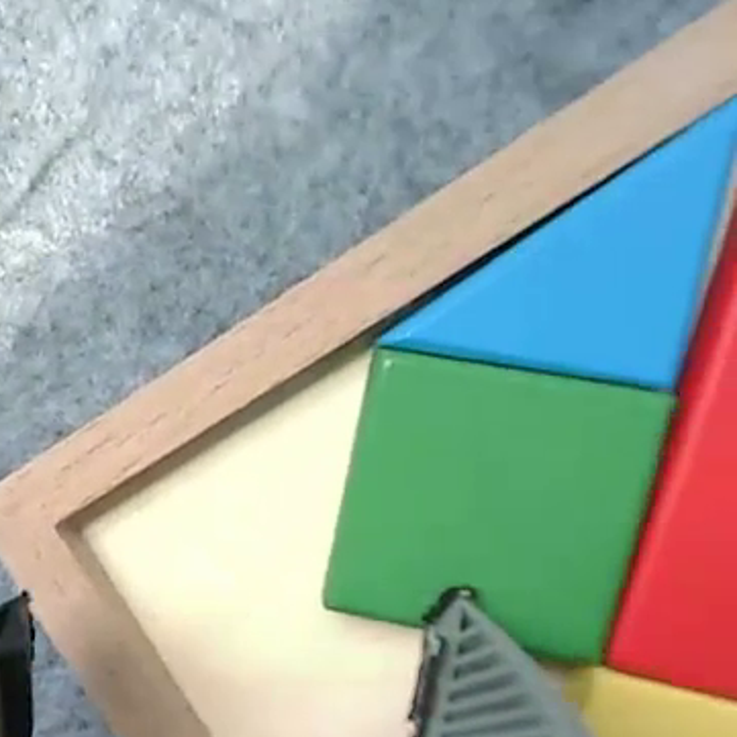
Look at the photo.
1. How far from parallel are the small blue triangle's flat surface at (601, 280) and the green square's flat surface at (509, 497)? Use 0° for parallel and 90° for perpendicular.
5 degrees
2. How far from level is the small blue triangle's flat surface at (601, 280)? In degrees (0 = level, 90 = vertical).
5 degrees
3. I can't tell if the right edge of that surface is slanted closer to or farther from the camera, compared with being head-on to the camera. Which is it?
farther
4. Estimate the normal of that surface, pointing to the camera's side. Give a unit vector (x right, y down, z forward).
(0.10, -0.03, -0.99)
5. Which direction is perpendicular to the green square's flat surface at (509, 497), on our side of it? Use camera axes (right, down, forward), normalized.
(0.08, 0.05, -1.00)
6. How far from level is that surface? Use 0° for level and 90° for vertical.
1 degree
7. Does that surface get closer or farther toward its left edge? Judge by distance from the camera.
closer
